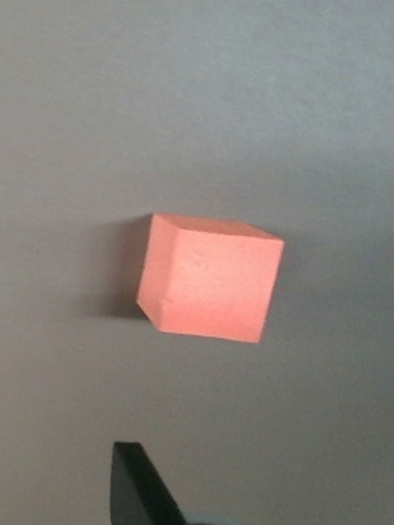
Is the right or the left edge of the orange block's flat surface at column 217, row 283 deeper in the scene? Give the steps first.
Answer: Normal (right, down, forward): x=0.30, y=0.19, z=-0.93
Result: right
